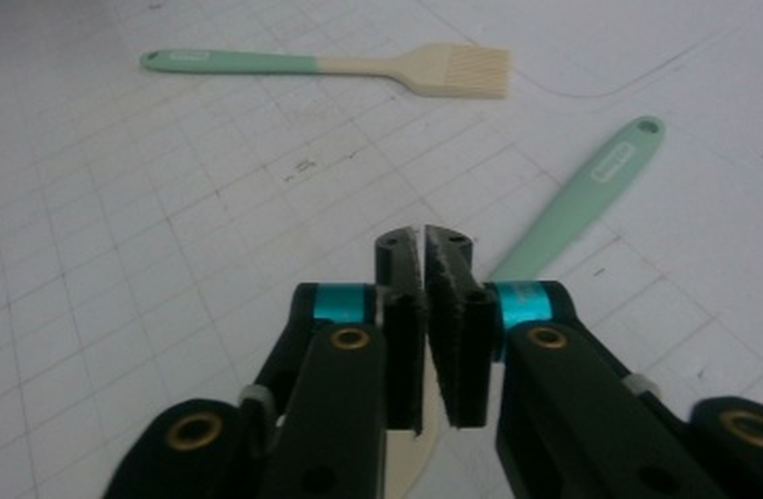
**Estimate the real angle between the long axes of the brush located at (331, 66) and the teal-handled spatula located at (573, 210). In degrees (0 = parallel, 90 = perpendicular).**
56°.

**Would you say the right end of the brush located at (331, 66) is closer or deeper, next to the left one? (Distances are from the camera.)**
Closer.

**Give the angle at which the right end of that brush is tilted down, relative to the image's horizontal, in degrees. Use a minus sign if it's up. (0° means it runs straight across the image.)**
1

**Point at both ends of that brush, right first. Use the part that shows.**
(508, 71) and (141, 62)

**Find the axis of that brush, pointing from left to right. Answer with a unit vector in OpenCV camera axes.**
(0.97, 0.12, -0.20)

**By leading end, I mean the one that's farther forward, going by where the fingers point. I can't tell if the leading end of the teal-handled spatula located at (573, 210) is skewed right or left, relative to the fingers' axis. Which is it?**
Right.

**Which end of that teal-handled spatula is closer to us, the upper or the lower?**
The lower end.

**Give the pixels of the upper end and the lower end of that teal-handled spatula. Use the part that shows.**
(658, 120) and (499, 286)

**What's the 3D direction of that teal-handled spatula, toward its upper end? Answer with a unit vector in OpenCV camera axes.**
(0.71, -0.65, 0.27)

